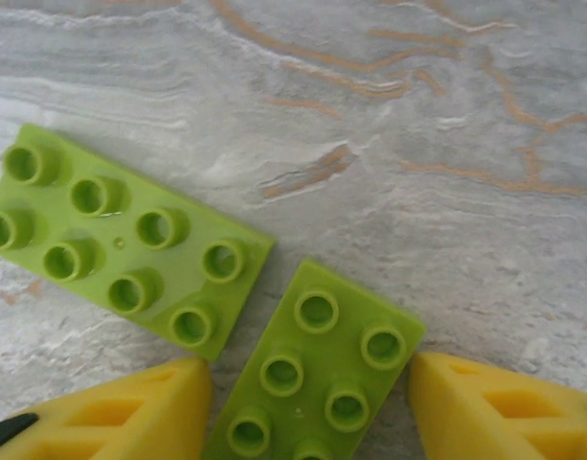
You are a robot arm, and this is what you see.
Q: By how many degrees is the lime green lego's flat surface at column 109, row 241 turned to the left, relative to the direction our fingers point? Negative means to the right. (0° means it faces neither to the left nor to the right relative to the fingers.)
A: -1
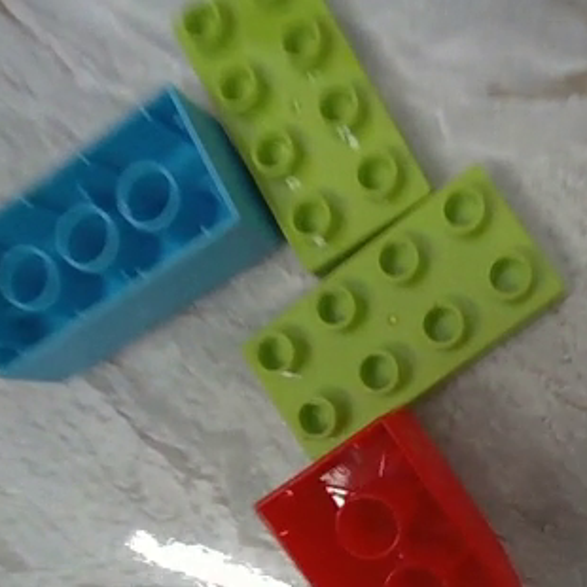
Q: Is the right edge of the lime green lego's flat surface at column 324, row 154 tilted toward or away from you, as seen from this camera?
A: toward
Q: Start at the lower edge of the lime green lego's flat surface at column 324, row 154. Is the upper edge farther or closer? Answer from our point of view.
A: farther
